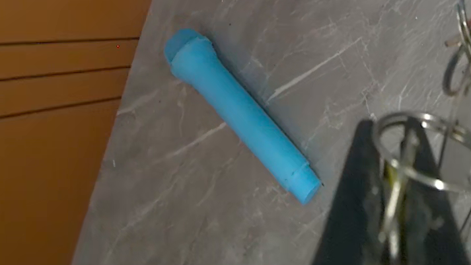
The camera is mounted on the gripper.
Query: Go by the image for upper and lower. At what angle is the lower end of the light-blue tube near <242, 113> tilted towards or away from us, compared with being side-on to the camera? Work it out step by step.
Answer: Ends: lower <313, 194>; upper <174, 35>
Axis, upper to lower (right, down, forward): [0.65, 0.67, -0.37]
Result: towards us by 23 degrees
